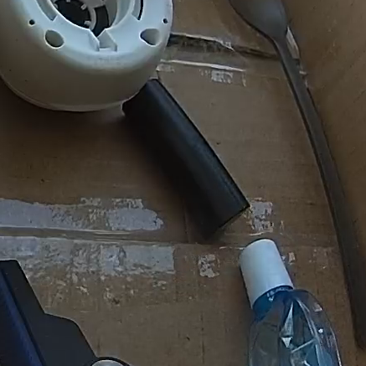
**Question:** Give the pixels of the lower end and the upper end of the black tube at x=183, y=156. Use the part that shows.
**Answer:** x=229, y=222 and x=135, y=91

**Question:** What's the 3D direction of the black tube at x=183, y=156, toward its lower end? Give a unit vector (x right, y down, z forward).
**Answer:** [0.59, 0.79, -0.17]

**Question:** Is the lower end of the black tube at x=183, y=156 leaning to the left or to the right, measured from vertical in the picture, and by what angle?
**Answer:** 36 deg to the right

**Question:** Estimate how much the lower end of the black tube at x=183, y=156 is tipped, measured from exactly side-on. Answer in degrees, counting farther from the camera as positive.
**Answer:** -12

